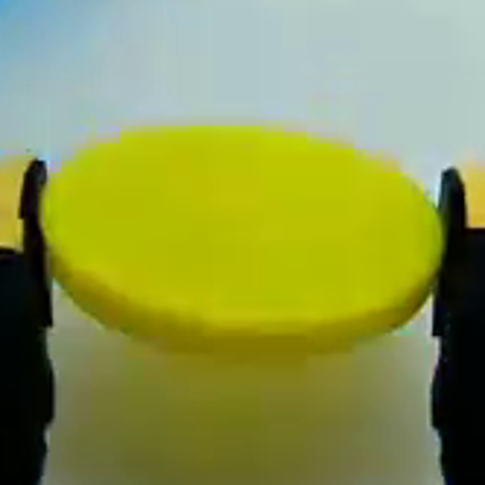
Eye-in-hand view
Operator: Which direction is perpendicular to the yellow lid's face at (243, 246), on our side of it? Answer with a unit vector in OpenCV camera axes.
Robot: x=0.06, y=-0.72, z=-0.69
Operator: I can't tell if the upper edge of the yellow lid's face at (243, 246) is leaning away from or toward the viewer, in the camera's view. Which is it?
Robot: Away from the viewer.
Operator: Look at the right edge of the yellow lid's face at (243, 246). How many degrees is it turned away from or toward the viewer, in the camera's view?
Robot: 5 degrees away from the viewer.
